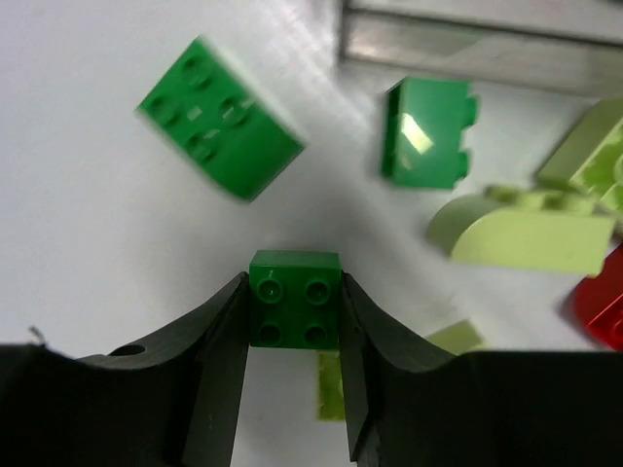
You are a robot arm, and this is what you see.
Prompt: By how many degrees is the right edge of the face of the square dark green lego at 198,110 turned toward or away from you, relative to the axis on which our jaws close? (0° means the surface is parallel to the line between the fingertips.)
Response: Toward me by 3 degrees.

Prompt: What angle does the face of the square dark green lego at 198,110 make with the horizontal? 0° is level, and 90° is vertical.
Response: 2 degrees.

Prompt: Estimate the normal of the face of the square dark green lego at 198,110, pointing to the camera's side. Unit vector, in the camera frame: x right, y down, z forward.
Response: (-0.05, 0.27, -0.96)

